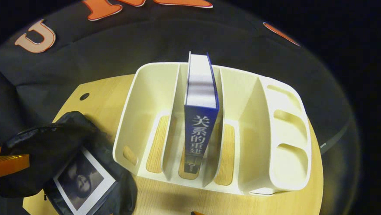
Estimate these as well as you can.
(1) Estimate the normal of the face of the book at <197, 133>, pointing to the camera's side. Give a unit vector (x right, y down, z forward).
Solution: x=-0.11, y=0.68, z=-0.73
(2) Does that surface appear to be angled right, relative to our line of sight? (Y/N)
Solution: N
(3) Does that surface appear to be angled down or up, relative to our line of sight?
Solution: down
